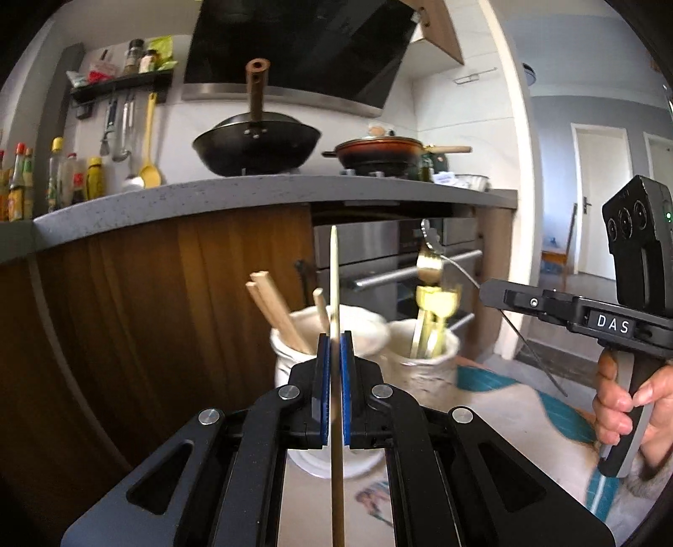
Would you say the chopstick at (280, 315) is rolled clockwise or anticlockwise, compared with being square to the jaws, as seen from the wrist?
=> Anticlockwise
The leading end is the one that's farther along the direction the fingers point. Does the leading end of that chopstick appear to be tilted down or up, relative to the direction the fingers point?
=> Down
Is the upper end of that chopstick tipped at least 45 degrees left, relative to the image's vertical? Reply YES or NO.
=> NO
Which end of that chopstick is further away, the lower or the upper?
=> The lower end
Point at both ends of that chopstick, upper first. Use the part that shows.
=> (256, 271) and (305, 358)
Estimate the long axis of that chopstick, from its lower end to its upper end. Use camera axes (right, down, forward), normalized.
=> [-0.29, -0.81, -0.51]
